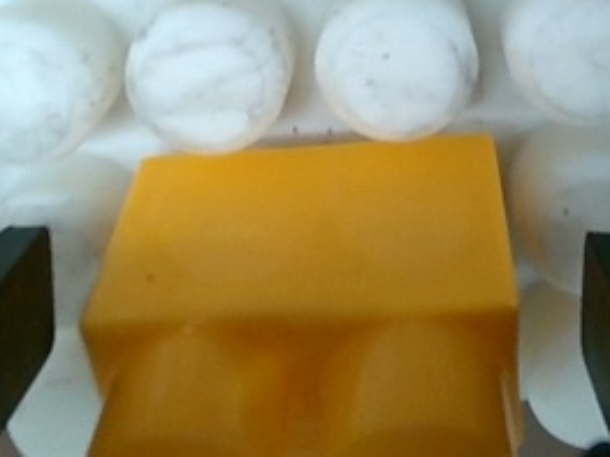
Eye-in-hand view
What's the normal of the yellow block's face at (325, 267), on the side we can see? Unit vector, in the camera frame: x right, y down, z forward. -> [-0.09, -0.69, -0.72]
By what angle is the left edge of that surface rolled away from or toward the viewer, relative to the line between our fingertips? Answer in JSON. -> {"direction": "away", "degrees": 2}
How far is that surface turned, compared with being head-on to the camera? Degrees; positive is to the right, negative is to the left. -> -6
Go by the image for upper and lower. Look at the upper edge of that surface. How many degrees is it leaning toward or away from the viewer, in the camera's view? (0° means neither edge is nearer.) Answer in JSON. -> {"direction": "away", "degrees": 41}
